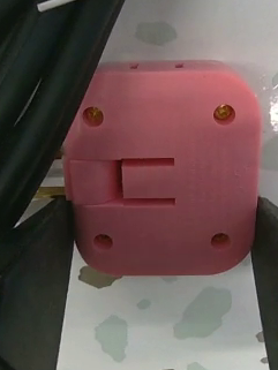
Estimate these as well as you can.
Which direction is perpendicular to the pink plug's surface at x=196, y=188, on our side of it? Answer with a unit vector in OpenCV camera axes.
x=-0.08, y=0.40, z=-0.91

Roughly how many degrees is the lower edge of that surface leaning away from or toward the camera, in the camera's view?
Away from the camera by 24 deg

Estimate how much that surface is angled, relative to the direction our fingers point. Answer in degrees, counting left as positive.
2

